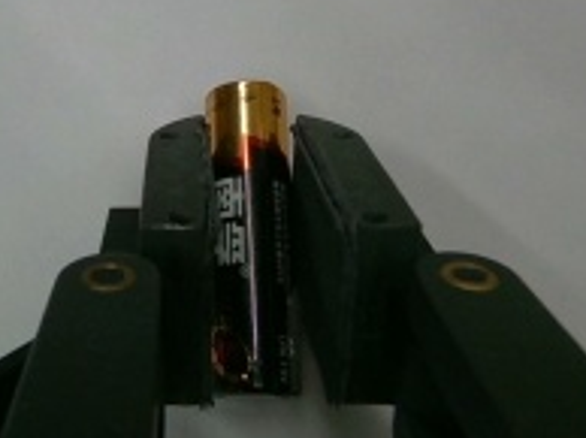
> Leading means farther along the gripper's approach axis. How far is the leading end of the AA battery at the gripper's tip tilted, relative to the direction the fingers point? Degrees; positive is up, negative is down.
48
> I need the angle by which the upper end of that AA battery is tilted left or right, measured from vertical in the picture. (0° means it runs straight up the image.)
1° left
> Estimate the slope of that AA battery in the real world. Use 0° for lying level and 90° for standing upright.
1°
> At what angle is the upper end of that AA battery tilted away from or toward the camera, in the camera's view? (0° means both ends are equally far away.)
17° away
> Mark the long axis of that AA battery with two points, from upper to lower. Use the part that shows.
(247, 82) and (253, 394)
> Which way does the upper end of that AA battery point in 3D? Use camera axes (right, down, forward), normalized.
x=-0.04, y=-0.96, z=0.29
